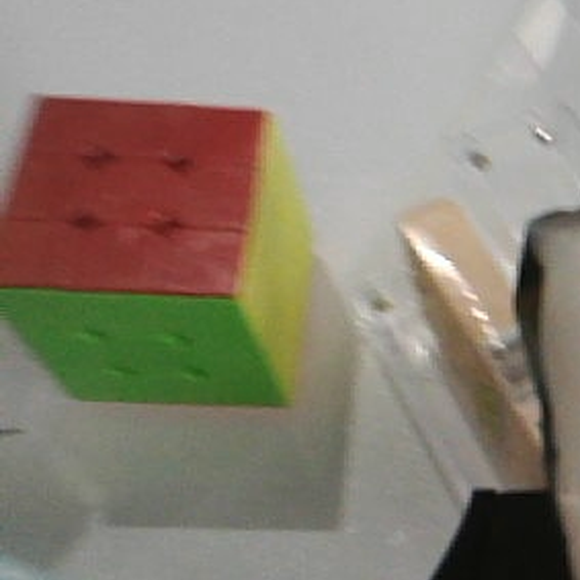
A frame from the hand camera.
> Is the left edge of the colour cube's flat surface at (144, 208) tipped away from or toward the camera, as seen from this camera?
Away from the camera
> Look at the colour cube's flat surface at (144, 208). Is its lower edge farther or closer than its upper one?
Closer
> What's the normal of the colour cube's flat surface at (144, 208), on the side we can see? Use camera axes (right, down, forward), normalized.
(-0.11, -0.49, -0.86)
